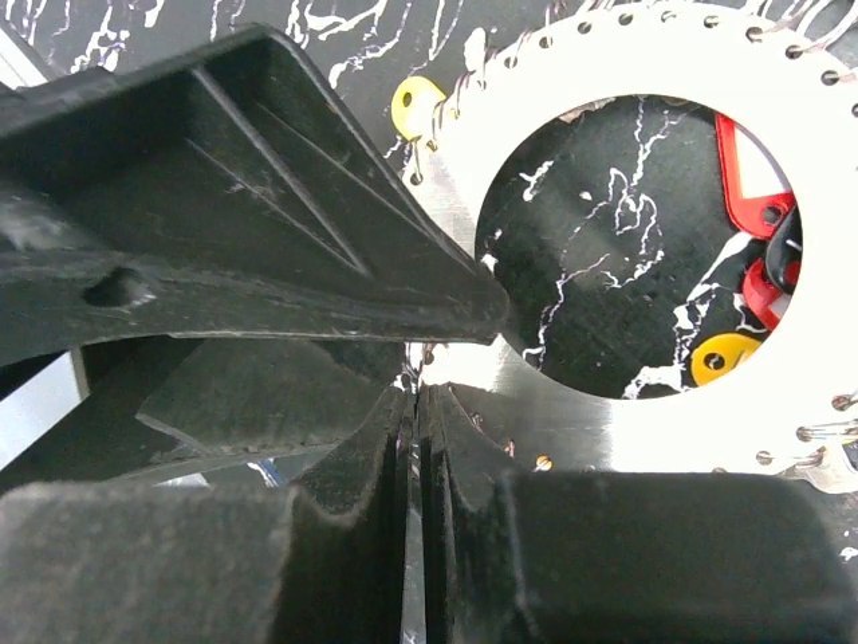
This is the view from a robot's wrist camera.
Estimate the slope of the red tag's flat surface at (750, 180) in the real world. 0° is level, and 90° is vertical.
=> 5°
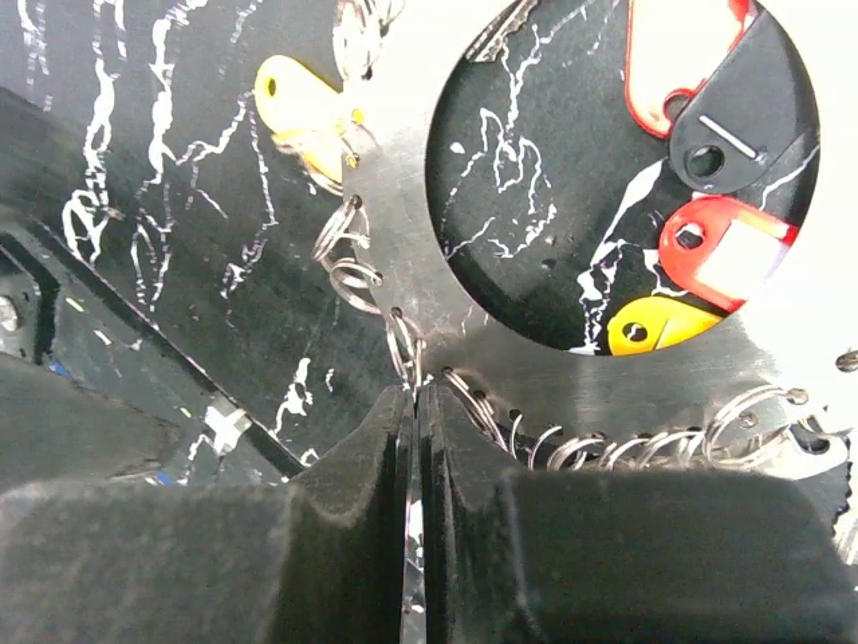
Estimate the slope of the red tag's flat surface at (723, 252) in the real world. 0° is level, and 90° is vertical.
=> 2°
